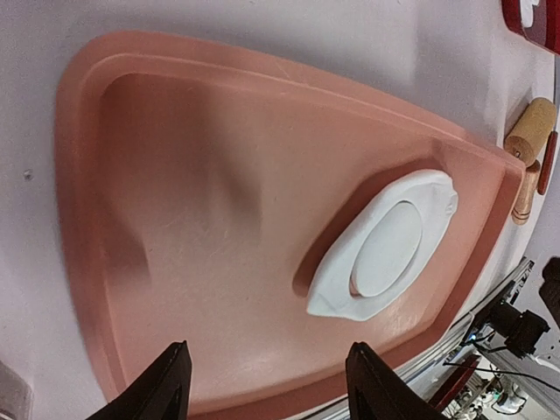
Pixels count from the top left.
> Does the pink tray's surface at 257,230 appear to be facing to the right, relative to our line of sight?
yes
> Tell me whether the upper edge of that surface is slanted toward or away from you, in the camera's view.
toward
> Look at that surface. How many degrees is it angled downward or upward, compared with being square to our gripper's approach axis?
0 degrees
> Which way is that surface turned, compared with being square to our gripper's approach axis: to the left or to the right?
right
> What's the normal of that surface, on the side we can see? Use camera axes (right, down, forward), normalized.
[0.46, 0.40, -0.80]
